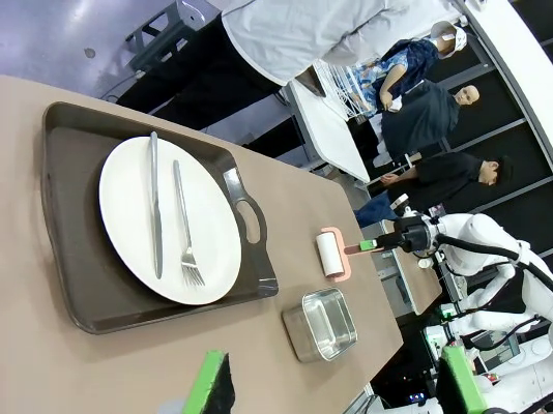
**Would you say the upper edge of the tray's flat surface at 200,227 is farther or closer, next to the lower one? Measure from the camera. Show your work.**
Normal (right, down, forward): (0.75, -0.43, -0.50)
Result: farther

